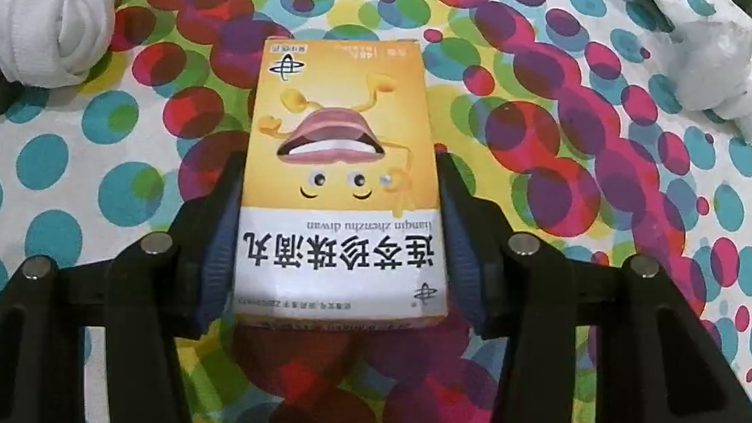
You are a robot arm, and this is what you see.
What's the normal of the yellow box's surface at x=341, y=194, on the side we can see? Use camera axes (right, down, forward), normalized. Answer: x=0.09, y=-0.32, z=-0.94
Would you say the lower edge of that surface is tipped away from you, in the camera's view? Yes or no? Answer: No.
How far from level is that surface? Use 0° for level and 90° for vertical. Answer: 3 degrees.
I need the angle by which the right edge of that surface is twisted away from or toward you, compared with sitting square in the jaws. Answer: 0 degrees.
